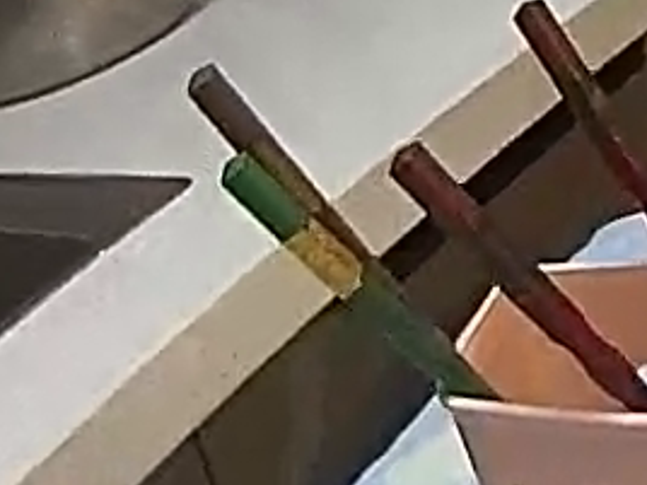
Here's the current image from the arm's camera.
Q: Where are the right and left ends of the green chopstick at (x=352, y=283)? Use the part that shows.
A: (x=482, y=402) and (x=227, y=162)
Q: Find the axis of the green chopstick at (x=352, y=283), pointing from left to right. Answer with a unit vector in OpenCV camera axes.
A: [0.67, 0.61, 0.42]
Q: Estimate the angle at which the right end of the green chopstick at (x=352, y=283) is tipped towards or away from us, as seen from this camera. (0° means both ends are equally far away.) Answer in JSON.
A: {"direction": "away", "degrees": 27}
